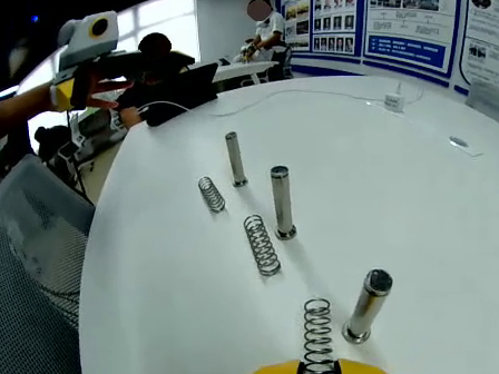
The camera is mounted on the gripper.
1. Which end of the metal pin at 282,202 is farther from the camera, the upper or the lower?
lower
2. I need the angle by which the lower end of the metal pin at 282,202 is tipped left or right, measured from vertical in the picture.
6° right
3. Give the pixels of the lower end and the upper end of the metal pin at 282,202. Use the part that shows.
287,239 and 279,166
